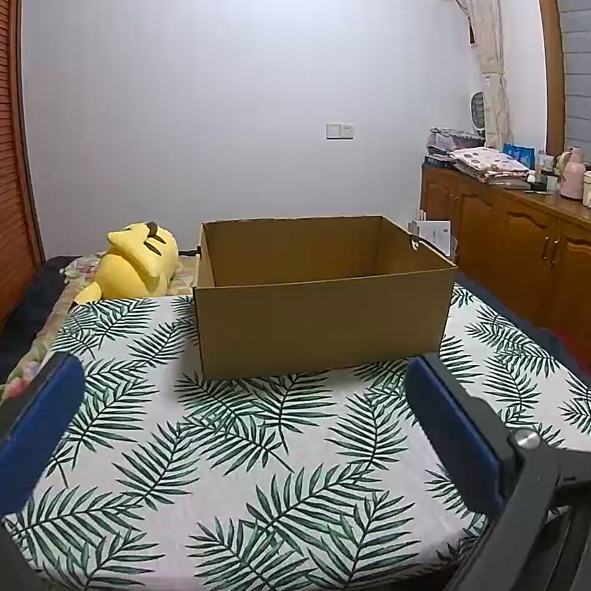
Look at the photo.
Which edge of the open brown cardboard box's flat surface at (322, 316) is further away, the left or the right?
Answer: right
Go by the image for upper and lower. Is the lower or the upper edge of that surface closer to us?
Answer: upper
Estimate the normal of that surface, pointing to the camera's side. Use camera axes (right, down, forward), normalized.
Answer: [0.20, 0.49, -0.85]
